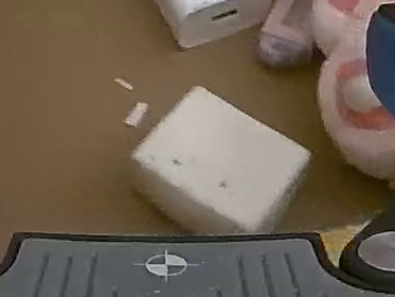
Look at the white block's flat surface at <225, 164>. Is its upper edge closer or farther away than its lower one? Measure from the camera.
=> farther away
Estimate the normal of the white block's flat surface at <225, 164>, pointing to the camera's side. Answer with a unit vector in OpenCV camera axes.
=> x=0.06, y=-0.48, z=-0.88
